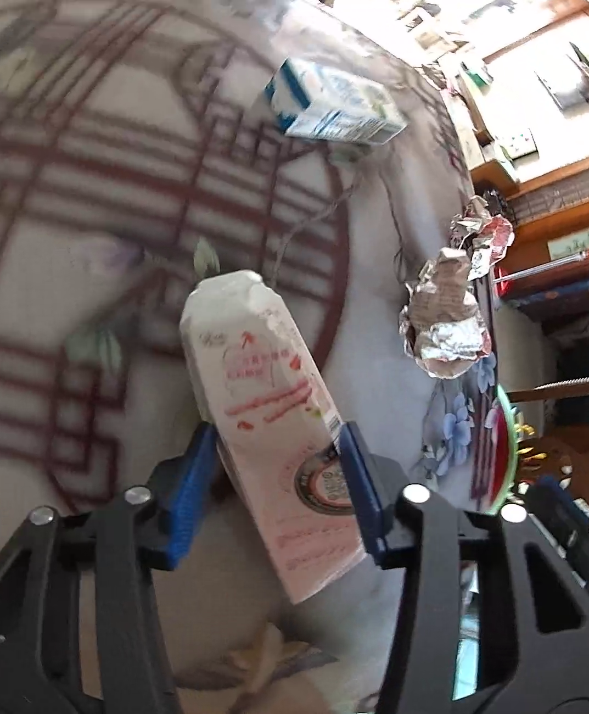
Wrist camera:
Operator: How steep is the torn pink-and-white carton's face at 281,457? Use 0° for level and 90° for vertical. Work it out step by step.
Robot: Normal (right, down, forward): (0.13, 0.02, -0.99)
Up: (0.53, -0.12, -0.84)
Result: 27 degrees
